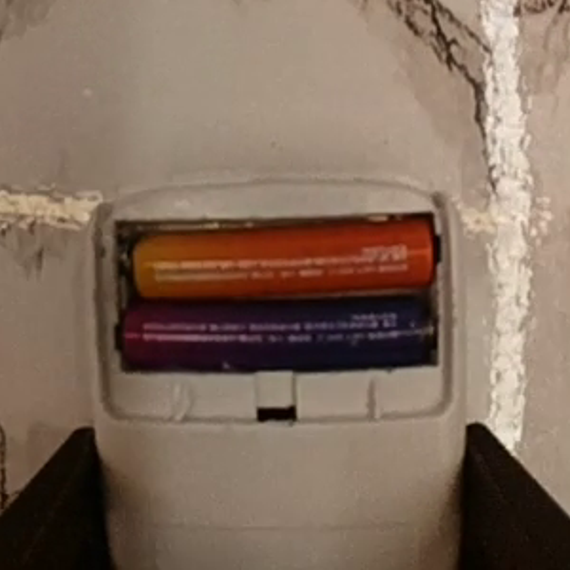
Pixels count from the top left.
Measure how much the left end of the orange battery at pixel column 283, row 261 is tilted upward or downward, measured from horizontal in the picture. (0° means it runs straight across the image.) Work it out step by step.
Ends: left column 131, row 266; right column 434, row 252
Result: down by 3°
